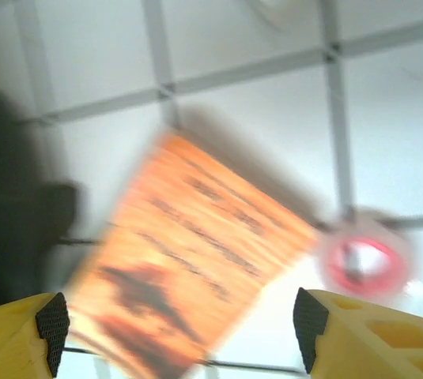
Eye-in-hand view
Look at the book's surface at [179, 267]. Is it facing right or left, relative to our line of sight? left
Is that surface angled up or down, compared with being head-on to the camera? down
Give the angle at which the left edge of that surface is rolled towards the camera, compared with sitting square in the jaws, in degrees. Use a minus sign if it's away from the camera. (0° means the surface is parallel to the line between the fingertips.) -16
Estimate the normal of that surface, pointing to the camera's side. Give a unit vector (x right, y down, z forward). [-0.16, 0.23, -0.96]
